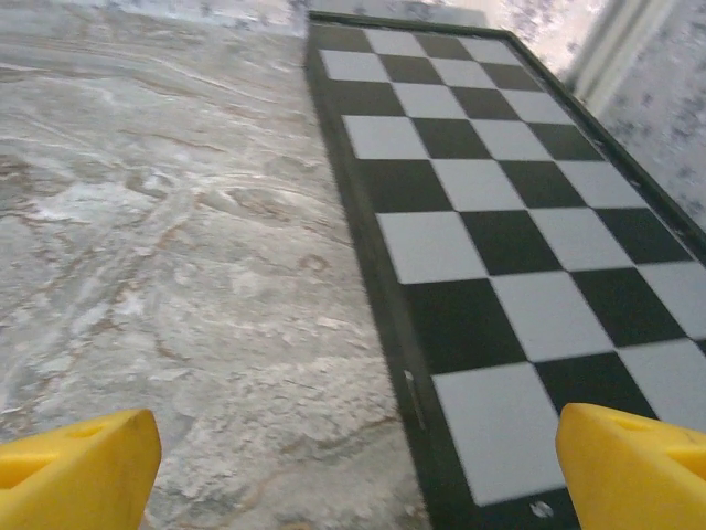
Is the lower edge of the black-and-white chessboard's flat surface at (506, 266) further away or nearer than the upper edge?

nearer

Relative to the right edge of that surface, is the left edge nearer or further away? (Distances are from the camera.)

nearer

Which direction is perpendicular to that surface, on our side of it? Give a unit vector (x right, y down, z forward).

[0.15, -0.62, -0.77]

